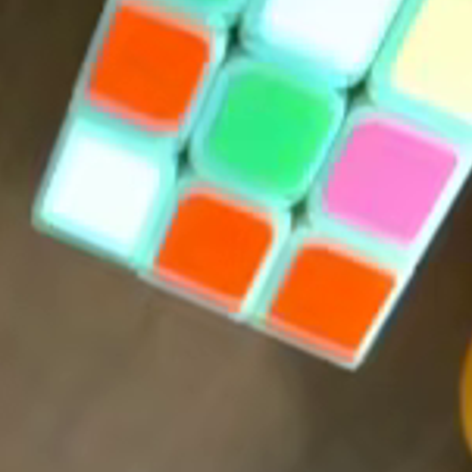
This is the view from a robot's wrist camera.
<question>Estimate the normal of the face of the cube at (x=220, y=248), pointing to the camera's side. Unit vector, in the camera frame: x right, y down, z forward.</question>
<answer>x=-0.06, y=0.27, z=-0.96</answer>
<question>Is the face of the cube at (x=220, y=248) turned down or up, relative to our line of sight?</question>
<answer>Down</answer>
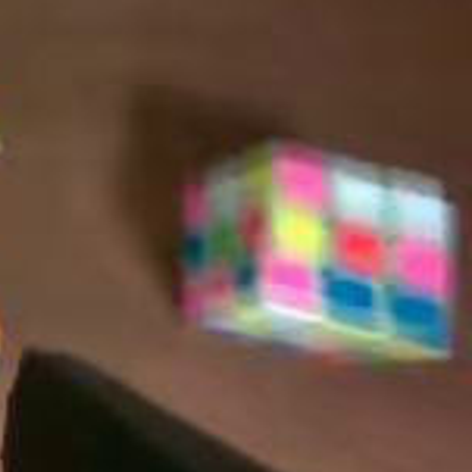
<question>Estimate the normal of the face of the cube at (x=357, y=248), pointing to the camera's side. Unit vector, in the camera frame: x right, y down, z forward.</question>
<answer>x=0.62, y=-0.16, z=-0.77</answer>
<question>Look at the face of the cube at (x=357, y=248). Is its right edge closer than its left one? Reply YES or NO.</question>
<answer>NO</answer>
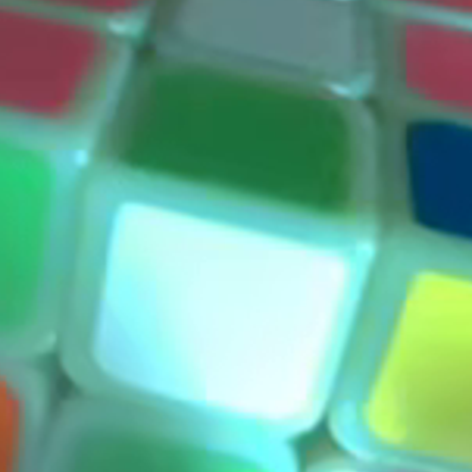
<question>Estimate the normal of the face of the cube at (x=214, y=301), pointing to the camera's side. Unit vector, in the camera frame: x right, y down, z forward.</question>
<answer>x=-0.10, y=0.55, z=-0.83</answer>
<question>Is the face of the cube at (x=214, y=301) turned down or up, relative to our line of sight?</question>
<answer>Down</answer>
